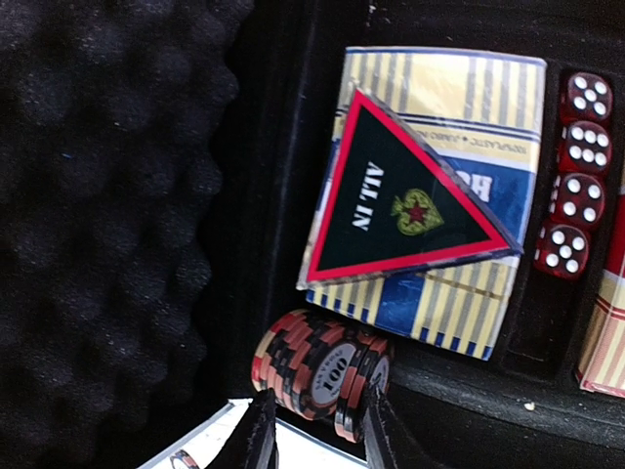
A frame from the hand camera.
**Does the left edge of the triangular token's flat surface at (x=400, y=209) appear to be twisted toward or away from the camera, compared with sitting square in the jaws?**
away from the camera

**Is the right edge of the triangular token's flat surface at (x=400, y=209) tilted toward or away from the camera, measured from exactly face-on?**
toward the camera

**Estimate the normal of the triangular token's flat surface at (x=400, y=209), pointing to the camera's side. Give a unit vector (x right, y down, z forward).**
x=-0.51, y=0.04, z=-0.86

